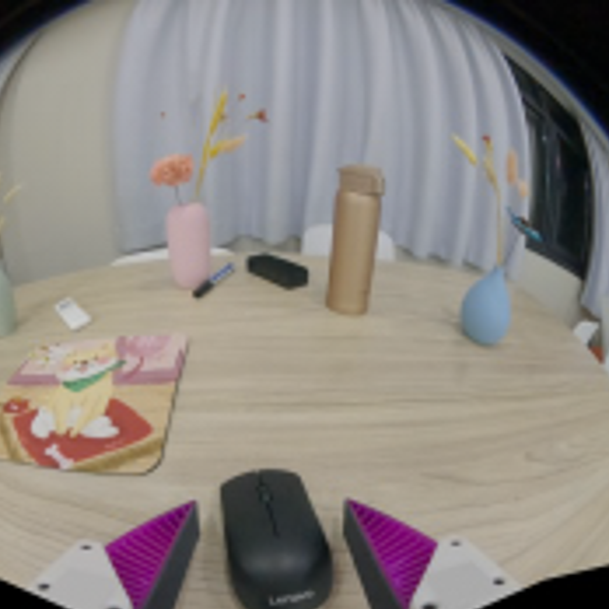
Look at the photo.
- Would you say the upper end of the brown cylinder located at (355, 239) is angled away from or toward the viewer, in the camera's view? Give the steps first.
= Ends: upper (362, 167); lower (344, 313)
Axis, lower to upper (right, down, forward): x=0.08, y=-0.91, z=-0.40
Result: toward
